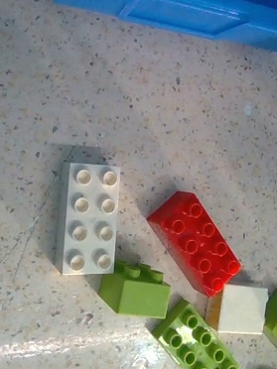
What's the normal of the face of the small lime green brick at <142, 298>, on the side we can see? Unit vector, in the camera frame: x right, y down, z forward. [0.40, 0.07, -0.91]
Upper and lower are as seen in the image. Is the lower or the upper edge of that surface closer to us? upper
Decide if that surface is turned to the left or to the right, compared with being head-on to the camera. right
